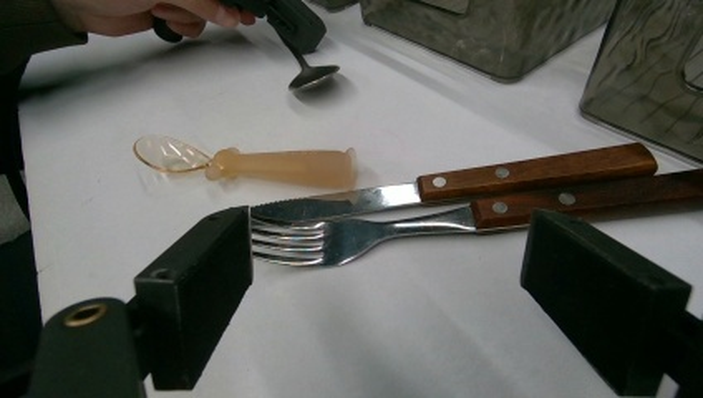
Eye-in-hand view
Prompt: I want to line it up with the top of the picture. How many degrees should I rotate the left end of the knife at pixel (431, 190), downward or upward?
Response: Turn it 9 degrees up.

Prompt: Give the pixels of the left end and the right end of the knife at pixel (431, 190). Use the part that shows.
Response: (251, 217) and (655, 155)

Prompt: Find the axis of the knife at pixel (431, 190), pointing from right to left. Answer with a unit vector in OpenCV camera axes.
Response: x=-0.97, y=0.15, z=0.20

